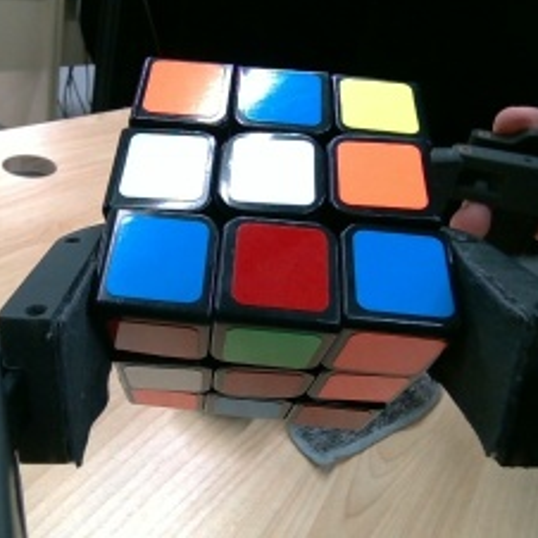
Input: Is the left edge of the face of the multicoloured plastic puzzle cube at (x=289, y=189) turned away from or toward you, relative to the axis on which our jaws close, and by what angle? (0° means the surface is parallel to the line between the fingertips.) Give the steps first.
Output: Normal (right, down, forward): (0.09, -0.47, -0.88)
Line between the fingertips: (0.99, 0.00, 0.11)
Result: 0 degrees.
